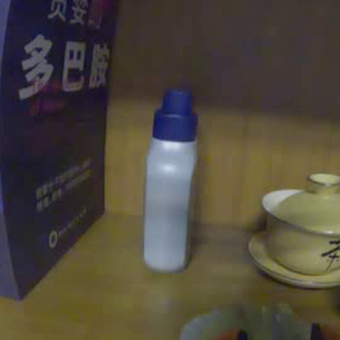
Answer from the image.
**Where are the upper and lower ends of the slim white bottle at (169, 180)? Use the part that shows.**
(178, 89) and (165, 271)

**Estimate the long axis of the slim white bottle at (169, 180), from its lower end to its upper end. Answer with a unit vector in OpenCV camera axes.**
(0.07, -0.98, -0.17)

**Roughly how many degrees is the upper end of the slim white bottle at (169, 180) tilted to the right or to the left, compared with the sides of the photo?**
right by 4°

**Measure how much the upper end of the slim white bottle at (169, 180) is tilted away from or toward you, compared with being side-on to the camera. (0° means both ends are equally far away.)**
toward by 12°

